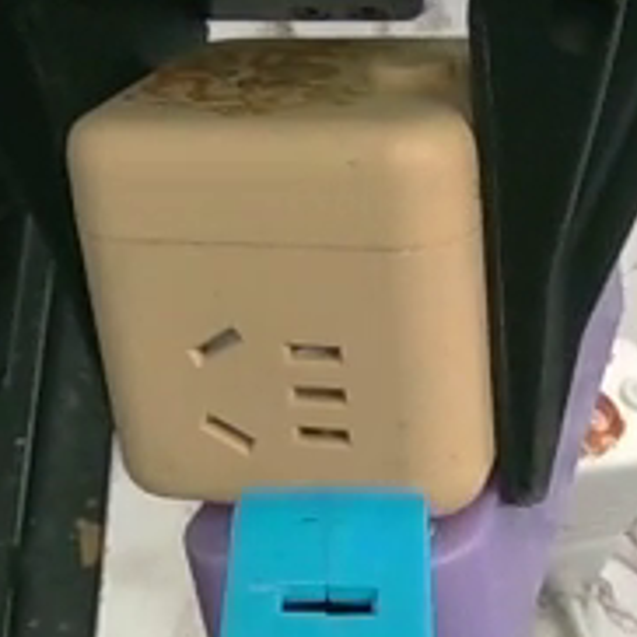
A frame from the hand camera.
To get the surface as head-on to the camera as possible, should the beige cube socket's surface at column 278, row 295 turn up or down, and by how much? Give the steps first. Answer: Normal (right, down, forward): x=-0.28, y=0.38, z=-0.88
Result: turn it up by 23°
